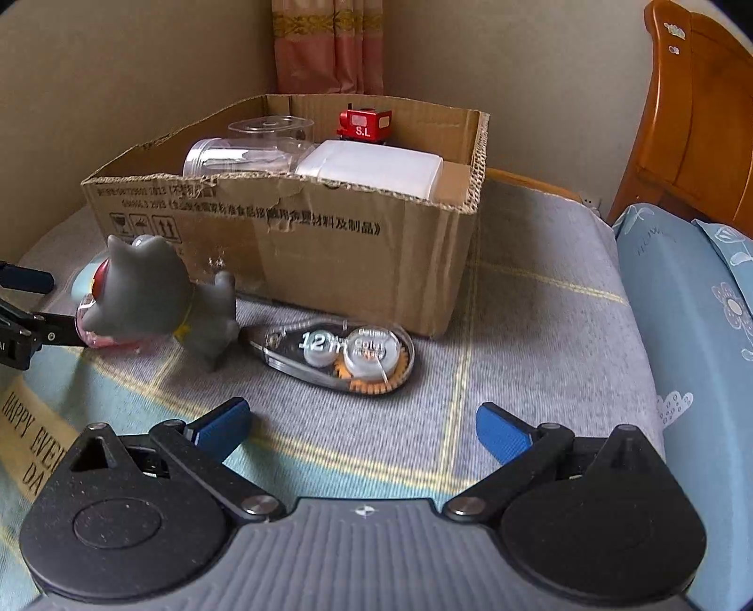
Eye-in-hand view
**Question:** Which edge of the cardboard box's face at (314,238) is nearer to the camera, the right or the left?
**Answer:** The right edge.

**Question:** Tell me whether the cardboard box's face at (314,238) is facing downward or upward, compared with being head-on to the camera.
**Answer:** Down.

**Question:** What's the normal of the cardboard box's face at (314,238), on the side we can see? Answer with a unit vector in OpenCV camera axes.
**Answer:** x=-0.27, y=0.65, z=-0.70

